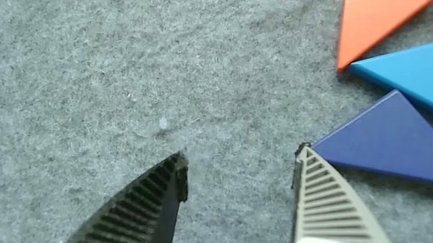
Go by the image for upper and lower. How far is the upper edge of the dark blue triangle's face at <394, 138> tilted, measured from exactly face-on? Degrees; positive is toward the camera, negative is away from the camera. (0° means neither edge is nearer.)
-5

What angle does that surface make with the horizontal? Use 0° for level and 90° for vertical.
2 degrees

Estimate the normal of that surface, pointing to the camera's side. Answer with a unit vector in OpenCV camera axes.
(-0.18, -0.13, -0.98)

